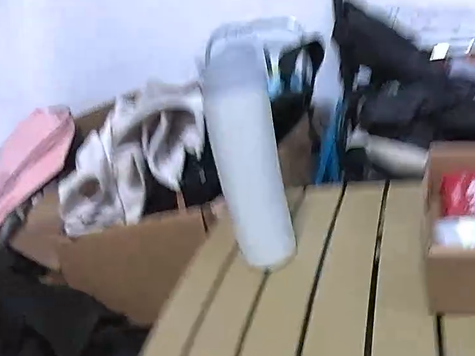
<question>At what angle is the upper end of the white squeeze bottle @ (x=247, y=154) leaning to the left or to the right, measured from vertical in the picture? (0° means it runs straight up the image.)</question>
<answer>12 degrees to the left</answer>
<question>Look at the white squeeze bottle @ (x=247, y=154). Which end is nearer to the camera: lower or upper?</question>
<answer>the upper end</answer>
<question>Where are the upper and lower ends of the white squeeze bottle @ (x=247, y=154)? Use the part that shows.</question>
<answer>(x=229, y=41) and (x=276, y=267)</answer>
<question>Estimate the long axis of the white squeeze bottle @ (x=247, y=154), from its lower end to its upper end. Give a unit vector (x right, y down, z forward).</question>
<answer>(-0.27, -0.89, -0.38)</answer>
